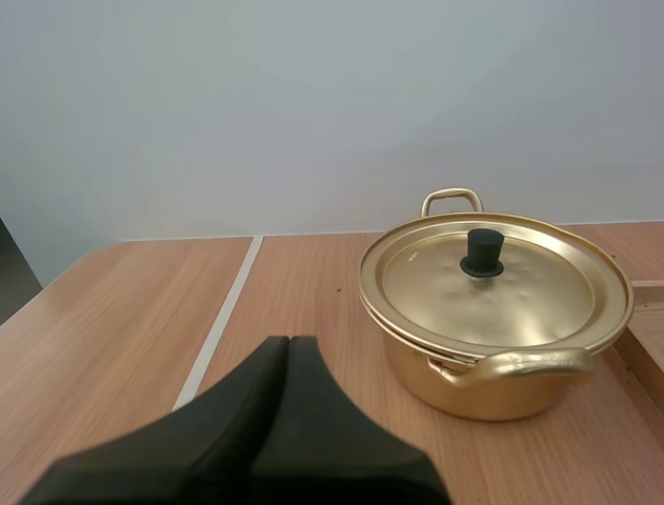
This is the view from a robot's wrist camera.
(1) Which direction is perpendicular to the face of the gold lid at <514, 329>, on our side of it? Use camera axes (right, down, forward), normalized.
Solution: x=-0.11, y=-0.86, z=-0.51
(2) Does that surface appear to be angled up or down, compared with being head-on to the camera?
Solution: Up
